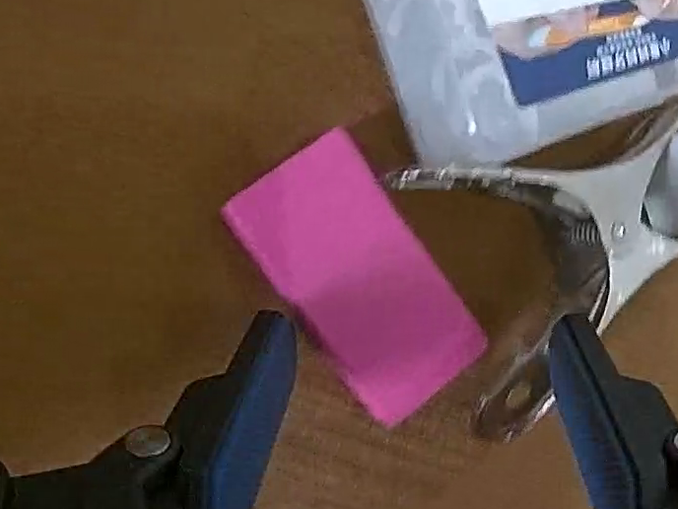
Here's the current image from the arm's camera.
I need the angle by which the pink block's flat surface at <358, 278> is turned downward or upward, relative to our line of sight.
4° down.
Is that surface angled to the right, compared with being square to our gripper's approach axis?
Yes.
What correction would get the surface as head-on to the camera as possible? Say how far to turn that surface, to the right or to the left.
Turn it 12° left.
